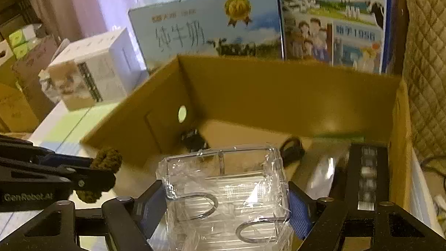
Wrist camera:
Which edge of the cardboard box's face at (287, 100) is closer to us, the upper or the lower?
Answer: the upper edge
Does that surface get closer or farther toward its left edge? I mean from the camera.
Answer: farther
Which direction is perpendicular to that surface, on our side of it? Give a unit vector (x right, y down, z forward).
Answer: x=-0.46, y=0.63, z=-0.62
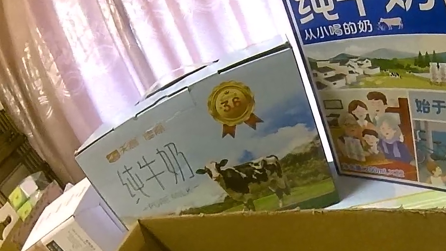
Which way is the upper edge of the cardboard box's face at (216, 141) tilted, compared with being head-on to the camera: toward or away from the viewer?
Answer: toward the viewer
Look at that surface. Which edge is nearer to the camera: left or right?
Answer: the right edge
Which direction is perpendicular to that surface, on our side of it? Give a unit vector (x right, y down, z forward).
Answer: x=-0.12, y=0.38, z=-0.92
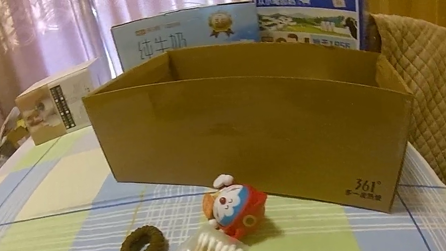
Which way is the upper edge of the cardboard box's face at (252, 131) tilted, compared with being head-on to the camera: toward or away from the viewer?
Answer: toward the viewer
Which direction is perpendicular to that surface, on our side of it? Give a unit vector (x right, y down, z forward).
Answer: x=-0.32, y=0.44, z=-0.84
